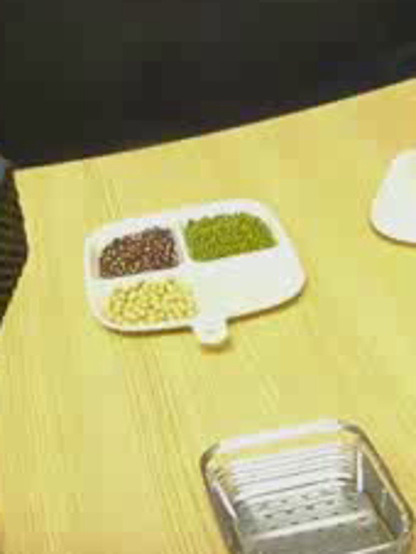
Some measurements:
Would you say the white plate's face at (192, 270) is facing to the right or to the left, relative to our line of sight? left
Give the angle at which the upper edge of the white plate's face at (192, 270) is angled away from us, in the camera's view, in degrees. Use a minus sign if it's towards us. 46
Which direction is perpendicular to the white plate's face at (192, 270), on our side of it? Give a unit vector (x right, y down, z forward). (-0.18, -0.70, -0.69)
